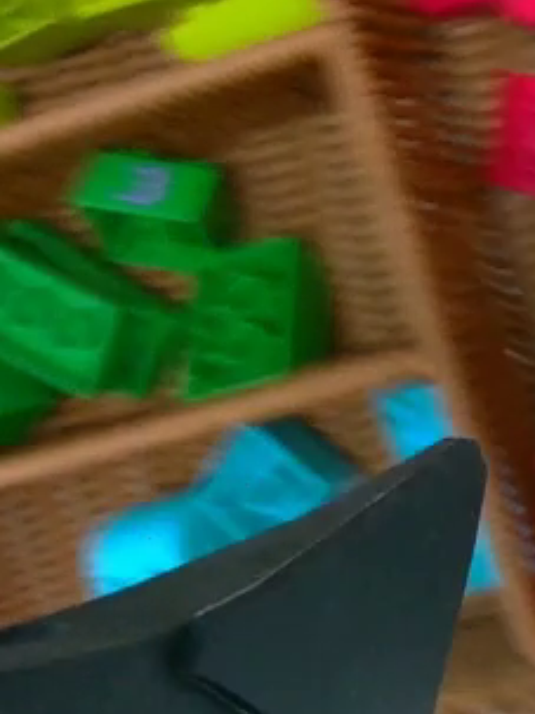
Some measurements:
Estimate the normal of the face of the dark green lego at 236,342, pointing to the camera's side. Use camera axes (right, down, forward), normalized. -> x=-0.61, y=-0.35, z=-0.71
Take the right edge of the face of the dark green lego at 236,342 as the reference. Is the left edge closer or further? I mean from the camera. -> Further.
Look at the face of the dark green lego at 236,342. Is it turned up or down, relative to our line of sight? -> Up.
